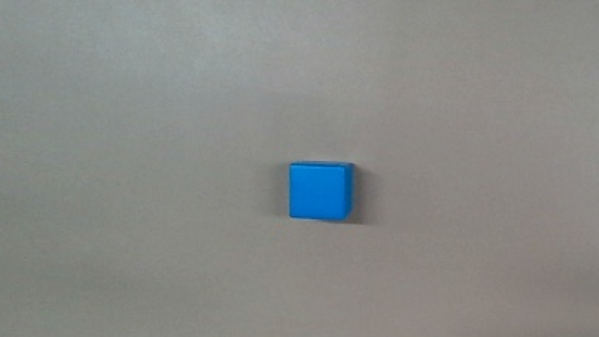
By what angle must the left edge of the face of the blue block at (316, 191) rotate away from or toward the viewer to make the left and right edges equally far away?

turn it 10 deg toward the viewer

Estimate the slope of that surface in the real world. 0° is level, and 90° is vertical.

1 deg

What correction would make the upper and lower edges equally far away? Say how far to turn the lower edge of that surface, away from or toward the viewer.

turn it 7 deg toward the viewer

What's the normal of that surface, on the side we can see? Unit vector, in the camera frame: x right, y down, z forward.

x=-0.21, y=0.08, z=-0.98

